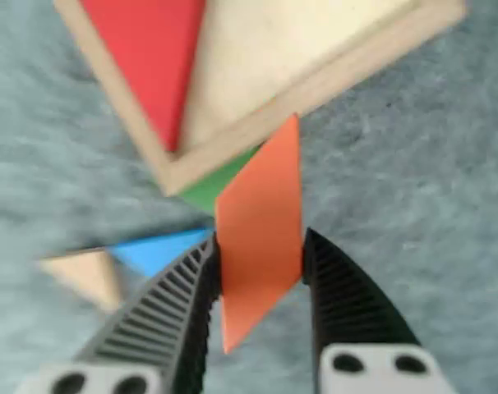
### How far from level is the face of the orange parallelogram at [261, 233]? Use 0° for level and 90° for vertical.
6 degrees

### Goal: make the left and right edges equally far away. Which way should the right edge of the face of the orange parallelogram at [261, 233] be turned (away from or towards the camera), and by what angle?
Turn it away from the camera by 6 degrees

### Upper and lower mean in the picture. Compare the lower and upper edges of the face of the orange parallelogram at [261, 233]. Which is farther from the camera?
The lower edge

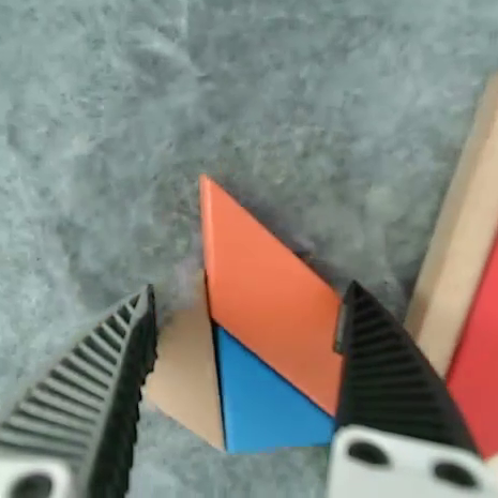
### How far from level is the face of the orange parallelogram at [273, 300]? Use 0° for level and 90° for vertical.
5 degrees

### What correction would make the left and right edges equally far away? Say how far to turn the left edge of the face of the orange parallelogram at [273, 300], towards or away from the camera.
Turn it away from the camera by 8 degrees

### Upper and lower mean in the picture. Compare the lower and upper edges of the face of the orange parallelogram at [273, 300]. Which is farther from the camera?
The lower edge

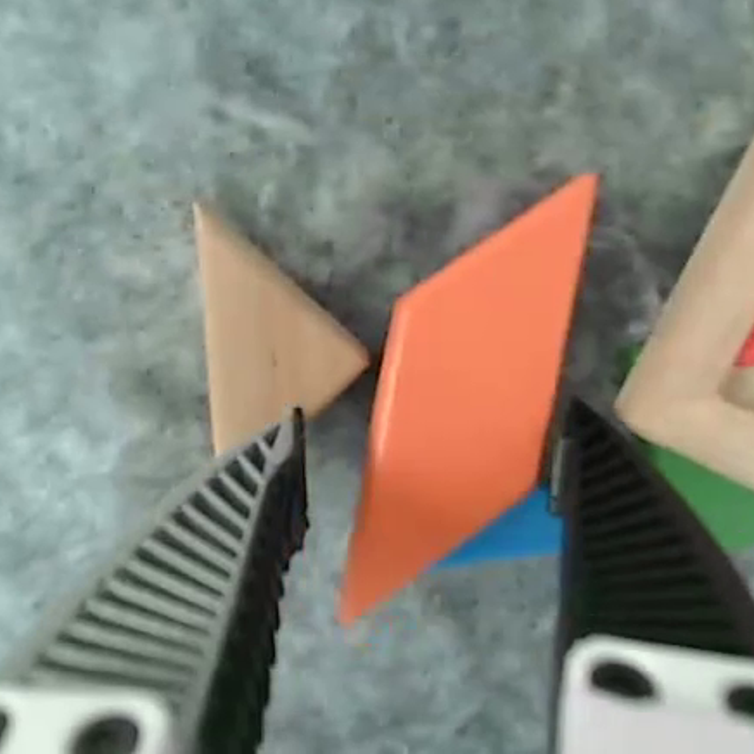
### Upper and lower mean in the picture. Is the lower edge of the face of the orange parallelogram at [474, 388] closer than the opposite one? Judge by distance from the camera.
No

